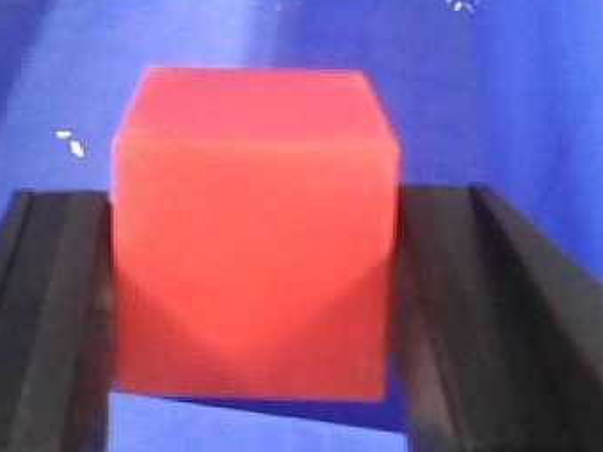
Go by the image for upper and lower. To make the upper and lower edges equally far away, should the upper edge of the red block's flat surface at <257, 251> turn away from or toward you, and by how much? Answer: Turn it 31 deg away from me.
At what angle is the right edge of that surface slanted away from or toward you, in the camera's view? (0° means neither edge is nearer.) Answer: 0 deg.
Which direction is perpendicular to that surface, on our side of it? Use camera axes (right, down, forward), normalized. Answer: [0.04, 0.49, -0.87]
